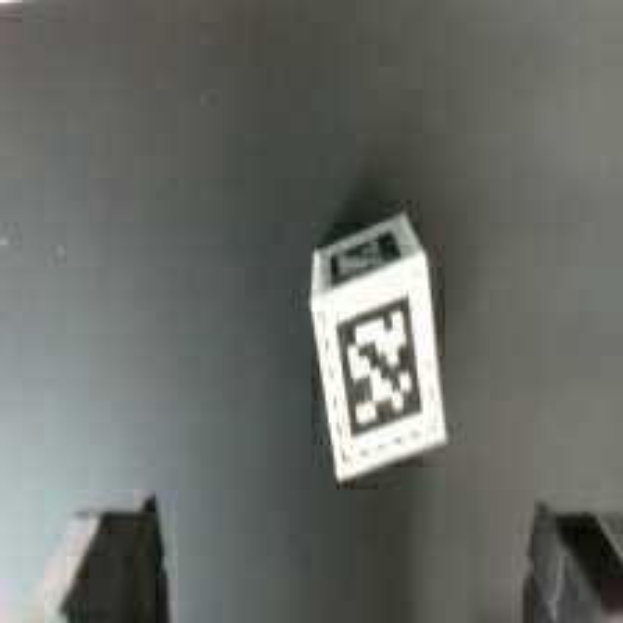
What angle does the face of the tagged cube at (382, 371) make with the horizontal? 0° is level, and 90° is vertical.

1°

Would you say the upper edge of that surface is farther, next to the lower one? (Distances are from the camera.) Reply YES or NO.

NO

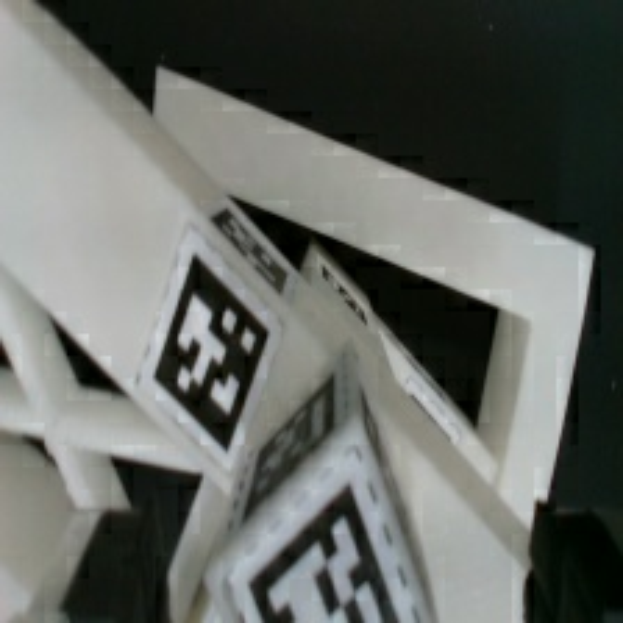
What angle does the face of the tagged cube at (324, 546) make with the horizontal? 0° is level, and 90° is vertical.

5°

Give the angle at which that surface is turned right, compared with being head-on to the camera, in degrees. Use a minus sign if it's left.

-3

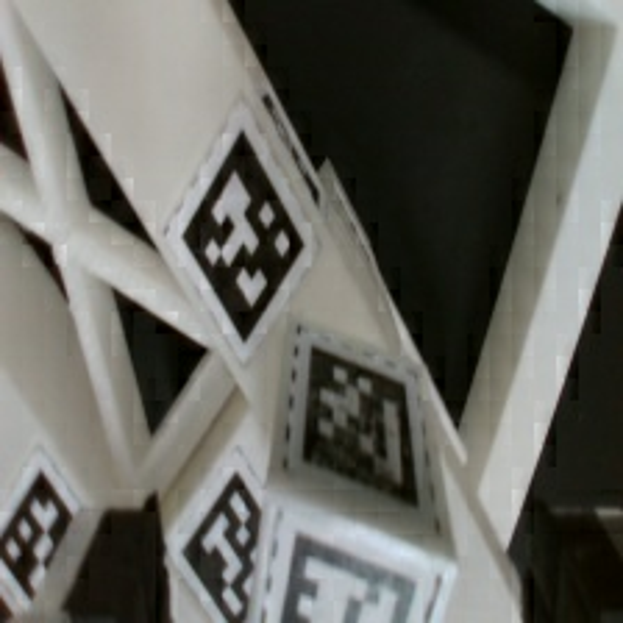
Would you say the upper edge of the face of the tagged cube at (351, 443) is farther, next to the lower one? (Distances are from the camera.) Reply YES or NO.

YES

